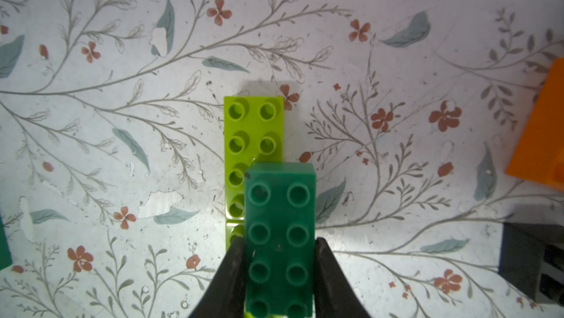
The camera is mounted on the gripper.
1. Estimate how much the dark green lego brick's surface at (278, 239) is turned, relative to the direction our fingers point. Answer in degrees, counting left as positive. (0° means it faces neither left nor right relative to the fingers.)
0
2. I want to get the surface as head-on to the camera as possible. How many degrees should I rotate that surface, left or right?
turn it right by 1°
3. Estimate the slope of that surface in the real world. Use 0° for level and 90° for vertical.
10°
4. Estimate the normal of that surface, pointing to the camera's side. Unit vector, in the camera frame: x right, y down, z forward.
[0.00, 0.03, -1.00]
